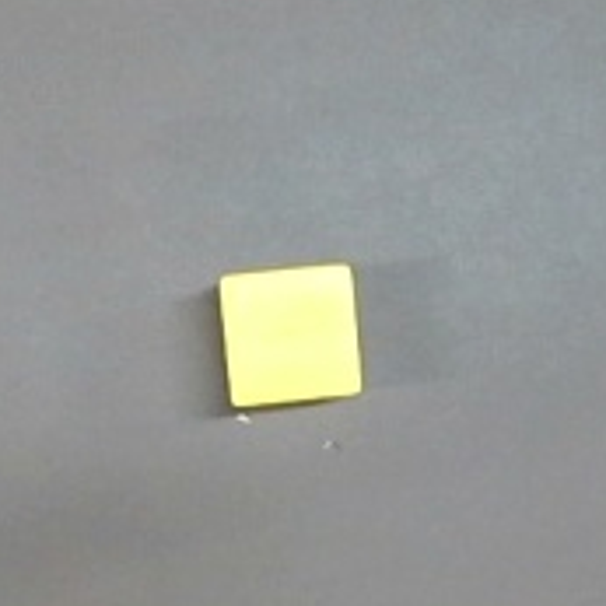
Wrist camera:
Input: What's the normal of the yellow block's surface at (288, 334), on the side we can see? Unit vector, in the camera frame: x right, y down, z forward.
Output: x=0.04, y=-0.06, z=-1.00
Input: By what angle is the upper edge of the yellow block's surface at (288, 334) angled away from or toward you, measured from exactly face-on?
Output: Away by 2 degrees.
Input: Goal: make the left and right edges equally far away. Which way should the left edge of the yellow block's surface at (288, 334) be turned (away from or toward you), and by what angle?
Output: Turn it away from me by 2 degrees.
